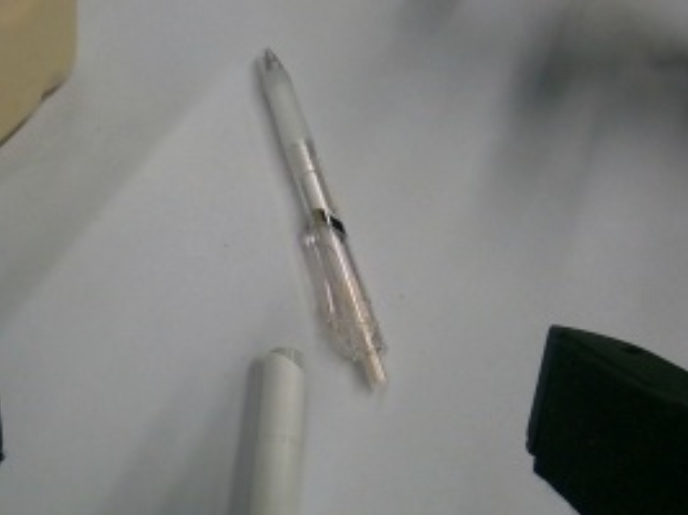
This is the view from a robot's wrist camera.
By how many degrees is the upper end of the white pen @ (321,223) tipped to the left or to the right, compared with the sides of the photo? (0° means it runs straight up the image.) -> 17 deg left.
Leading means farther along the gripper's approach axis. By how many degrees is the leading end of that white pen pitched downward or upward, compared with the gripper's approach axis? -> 49 deg up.
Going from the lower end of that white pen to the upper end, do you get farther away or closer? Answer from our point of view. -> Farther away.
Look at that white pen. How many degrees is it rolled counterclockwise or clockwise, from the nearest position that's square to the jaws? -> 13 deg CCW.
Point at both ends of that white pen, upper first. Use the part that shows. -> (268,49) and (370,389)
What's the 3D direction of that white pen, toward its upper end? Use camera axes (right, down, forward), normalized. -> (-0.27, -0.87, 0.42)
